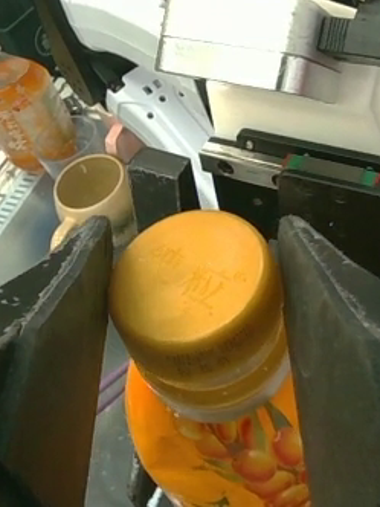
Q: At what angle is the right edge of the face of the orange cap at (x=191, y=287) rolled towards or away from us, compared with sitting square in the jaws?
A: 11° towards
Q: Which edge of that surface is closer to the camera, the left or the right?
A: Right
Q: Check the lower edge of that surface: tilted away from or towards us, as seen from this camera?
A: Towards
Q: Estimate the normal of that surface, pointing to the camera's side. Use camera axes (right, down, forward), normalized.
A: (-0.21, -0.57, -0.79)
